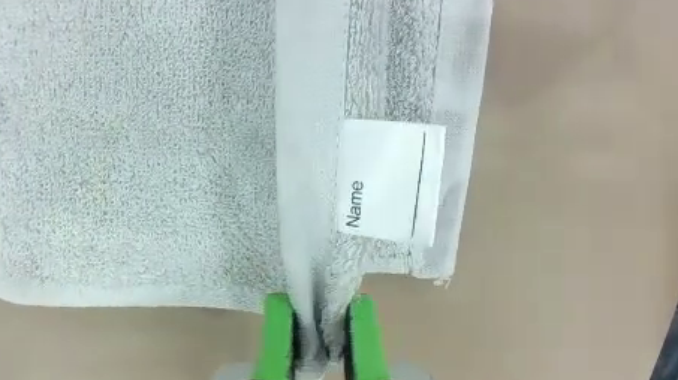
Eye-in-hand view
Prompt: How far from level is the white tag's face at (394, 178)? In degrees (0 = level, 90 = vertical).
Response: 8°.

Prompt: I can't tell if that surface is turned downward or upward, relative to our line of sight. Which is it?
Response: Downward.

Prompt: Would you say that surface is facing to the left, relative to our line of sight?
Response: No.

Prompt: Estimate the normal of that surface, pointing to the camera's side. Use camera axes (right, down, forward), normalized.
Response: [0.27, 0.28, -0.92]

